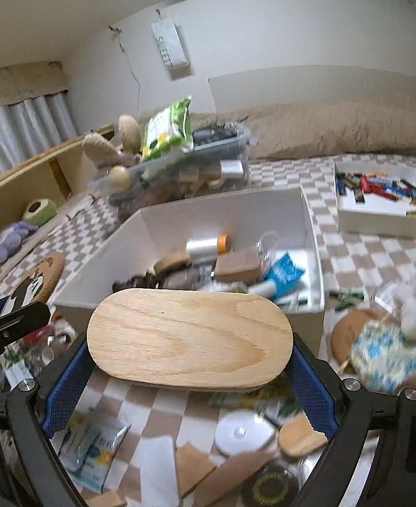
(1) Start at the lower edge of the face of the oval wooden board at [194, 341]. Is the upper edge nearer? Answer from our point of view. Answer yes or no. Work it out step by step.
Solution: Normal (right, down, forward): [0.03, -0.61, -0.79]
Result: No
